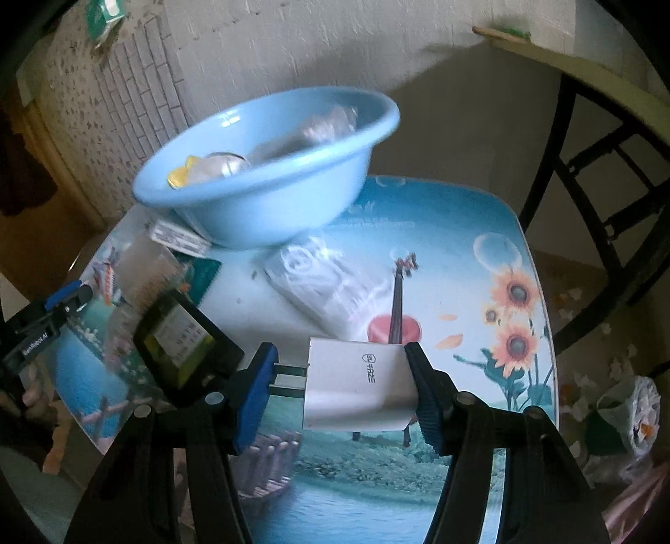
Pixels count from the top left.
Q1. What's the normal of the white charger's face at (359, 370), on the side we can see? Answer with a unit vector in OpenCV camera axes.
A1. [0.07, -0.78, -0.62]

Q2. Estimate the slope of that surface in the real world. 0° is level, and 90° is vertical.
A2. 17°.

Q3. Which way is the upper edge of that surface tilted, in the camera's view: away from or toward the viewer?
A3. Away.

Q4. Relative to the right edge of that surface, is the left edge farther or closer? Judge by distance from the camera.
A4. Closer.

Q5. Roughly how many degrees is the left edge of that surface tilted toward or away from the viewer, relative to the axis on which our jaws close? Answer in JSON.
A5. {"direction": "toward", "degrees": 4}

